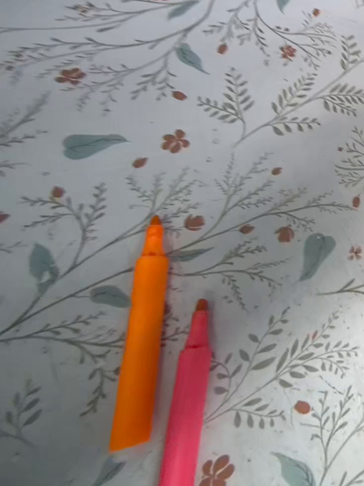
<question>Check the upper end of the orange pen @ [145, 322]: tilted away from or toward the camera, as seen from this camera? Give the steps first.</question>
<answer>Ends: upper [158, 216]; lower [129, 447]
Axis, lower to upper (right, down, forward): x=0.04, y=-0.96, z=0.28
Result: away</answer>
